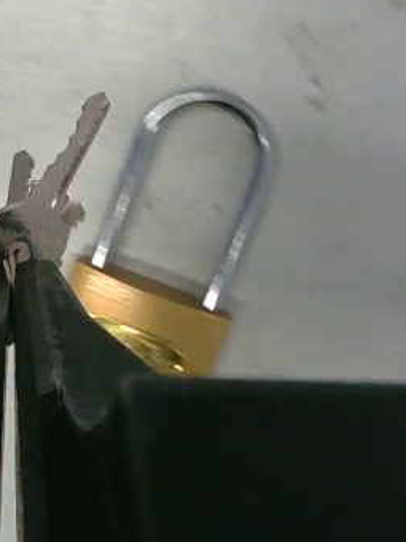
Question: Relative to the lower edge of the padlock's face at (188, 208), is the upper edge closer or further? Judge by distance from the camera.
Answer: Closer

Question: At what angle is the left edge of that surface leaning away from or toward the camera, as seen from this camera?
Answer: 2 degrees away

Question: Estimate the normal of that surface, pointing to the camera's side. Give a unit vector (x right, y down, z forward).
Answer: [-0.02, 0.26, -0.97]

